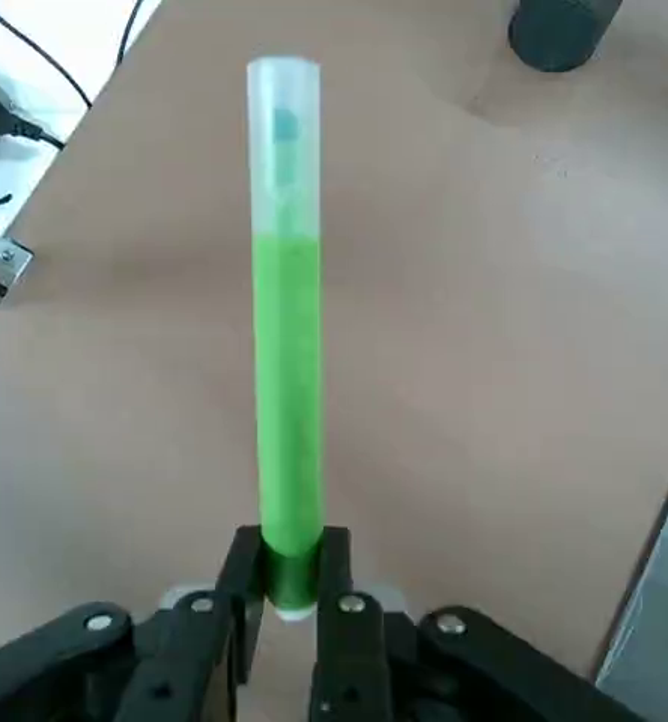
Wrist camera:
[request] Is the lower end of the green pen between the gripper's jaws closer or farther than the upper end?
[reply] Farther
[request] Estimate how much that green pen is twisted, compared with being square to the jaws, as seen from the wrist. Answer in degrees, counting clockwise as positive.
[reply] 1
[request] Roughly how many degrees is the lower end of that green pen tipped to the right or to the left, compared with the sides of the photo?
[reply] 0 degrees
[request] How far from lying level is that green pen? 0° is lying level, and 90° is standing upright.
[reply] 23 degrees
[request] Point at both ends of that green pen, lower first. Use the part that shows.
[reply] [289, 617] and [285, 57]
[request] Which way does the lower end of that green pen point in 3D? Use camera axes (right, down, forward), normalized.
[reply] [-0.01, 0.98, 0.21]
